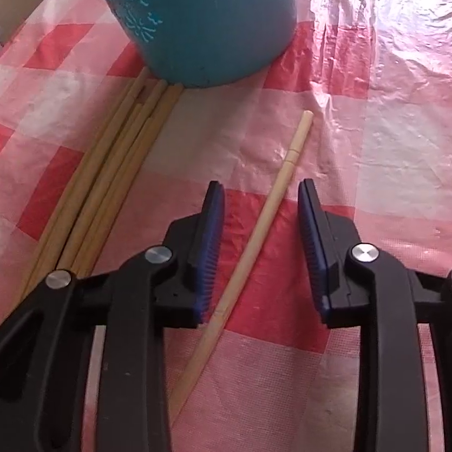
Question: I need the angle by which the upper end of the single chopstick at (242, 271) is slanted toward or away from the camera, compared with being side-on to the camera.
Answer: 8 degrees away

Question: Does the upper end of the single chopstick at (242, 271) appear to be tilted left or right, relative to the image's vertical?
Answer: right

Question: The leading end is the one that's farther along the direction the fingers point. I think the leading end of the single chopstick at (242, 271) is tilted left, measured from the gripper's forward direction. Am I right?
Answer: no

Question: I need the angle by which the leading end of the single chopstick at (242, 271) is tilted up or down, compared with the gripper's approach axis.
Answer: 39 degrees up

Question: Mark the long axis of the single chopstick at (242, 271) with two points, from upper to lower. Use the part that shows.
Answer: (311, 111) and (166, 422)

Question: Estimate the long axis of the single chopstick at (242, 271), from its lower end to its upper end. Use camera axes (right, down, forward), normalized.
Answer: [0.43, -0.88, 0.21]

